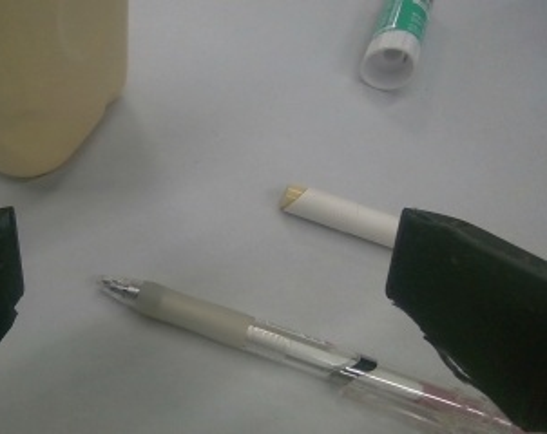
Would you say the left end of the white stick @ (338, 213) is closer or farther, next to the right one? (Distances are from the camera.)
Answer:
Closer.
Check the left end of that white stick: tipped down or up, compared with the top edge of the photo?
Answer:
Up.
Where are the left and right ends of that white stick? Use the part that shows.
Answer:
(284, 195) and (397, 233)
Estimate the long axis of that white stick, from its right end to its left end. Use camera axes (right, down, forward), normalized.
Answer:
(-0.93, -0.33, -0.15)
